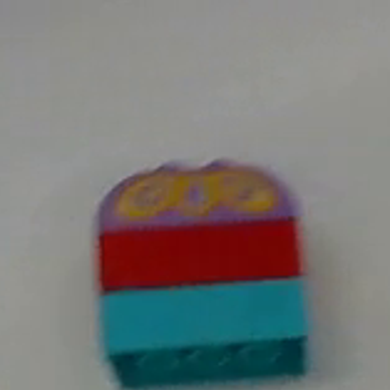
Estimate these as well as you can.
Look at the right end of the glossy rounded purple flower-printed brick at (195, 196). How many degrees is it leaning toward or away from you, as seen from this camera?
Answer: 1° toward me
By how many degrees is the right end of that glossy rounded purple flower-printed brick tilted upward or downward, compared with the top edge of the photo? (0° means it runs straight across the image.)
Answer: 5° upward
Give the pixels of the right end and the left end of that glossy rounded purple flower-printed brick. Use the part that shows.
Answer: (295, 187) and (94, 206)
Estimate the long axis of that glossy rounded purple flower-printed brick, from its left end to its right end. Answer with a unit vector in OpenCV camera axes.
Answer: x=0.99, y=-0.11, z=-0.02
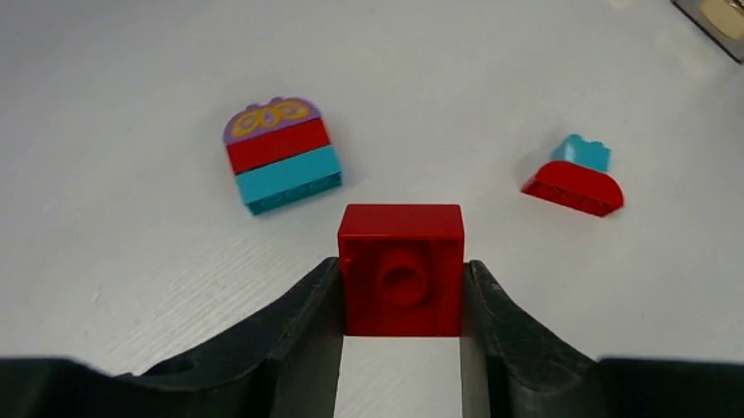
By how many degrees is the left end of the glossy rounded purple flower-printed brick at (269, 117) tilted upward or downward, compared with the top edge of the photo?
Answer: 18° downward
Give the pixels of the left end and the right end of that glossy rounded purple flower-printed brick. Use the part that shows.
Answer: (221, 133) and (316, 102)
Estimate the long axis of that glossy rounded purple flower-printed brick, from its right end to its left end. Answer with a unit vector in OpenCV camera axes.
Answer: x=-0.93, y=0.35, z=-0.14
